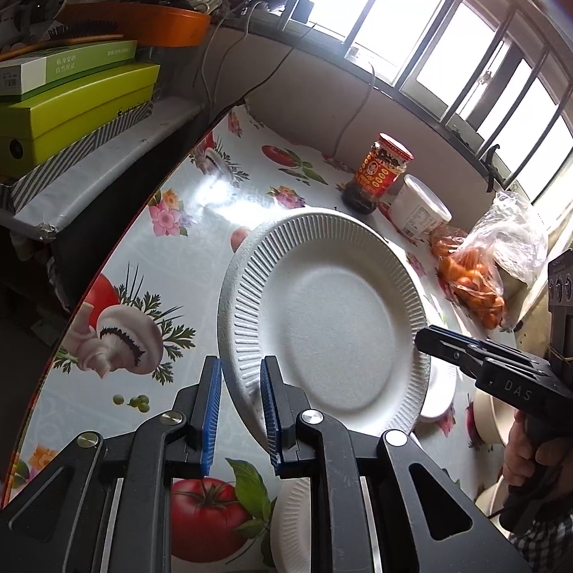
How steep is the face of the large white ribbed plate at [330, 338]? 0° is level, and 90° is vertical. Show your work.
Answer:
Normal (right, down, forward): (0.50, -0.35, -0.79)
Up: (0.43, -0.56, -0.71)
Result: 14°
